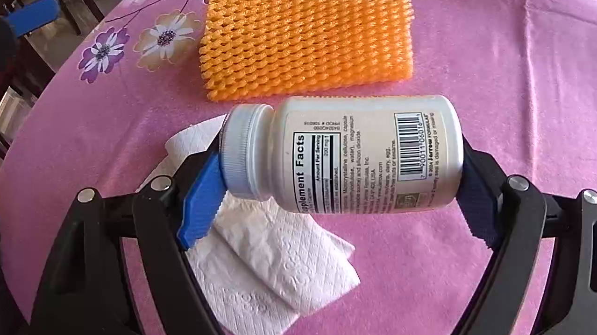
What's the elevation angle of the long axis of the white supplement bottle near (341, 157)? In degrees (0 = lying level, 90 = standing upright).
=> 1°.
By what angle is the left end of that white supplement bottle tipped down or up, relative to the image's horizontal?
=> Up by 4°.
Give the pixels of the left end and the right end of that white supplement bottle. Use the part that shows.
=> (219, 142) and (464, 158)
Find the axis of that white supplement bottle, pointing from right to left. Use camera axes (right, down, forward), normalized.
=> (-0.97, -0.10, 0.20)
